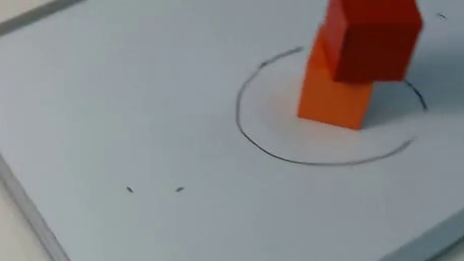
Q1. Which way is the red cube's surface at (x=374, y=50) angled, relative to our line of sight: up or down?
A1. Down.

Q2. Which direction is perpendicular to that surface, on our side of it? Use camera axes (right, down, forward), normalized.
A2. (0.06, 0.72, -0.69)

